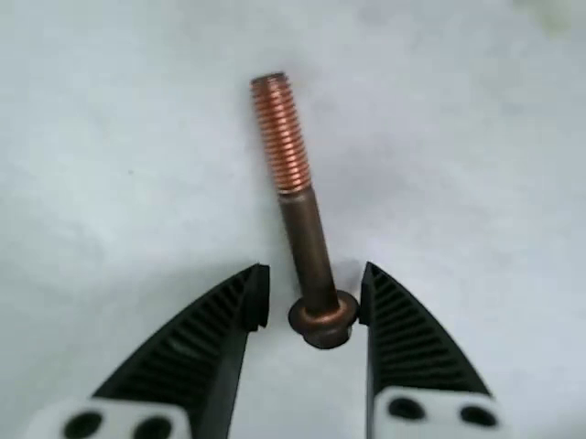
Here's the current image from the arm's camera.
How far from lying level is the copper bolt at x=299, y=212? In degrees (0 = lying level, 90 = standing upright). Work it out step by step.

Ends: lower x=330, y=348; upper x=268, y=74
Axis, upper to lower (right, down, forward): [0.22, 0.91, 0.34]
Up: [0.07, 0.43, -0.90]
Result: 5 deg

